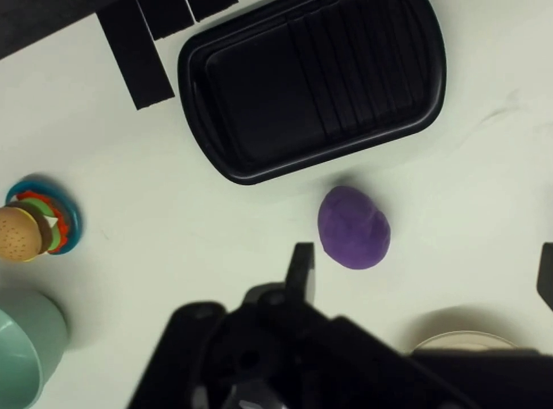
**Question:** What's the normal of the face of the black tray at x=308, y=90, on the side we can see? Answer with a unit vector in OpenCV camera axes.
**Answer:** [-0.33, 0.32, -0.89]

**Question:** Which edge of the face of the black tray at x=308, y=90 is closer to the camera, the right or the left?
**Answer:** the right edge

